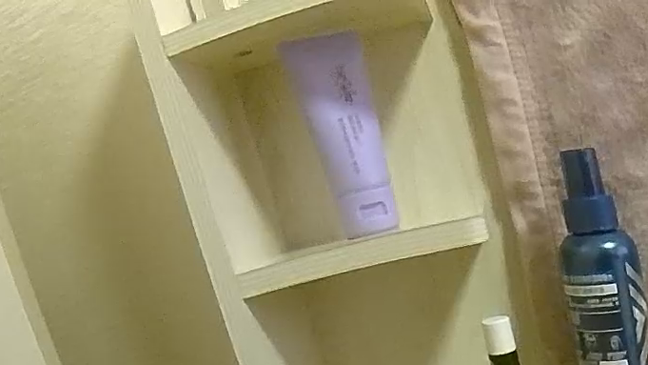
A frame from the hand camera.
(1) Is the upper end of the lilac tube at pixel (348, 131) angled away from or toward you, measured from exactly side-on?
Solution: away
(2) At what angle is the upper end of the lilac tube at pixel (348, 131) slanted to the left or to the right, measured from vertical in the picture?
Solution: left by 17 degrees
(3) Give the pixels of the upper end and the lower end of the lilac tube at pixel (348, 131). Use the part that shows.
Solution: (317, 32) and (377, 232)
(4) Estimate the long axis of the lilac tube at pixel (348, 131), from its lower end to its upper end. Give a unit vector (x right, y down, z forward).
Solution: x=-0.27, y=-0.95, z=0.13
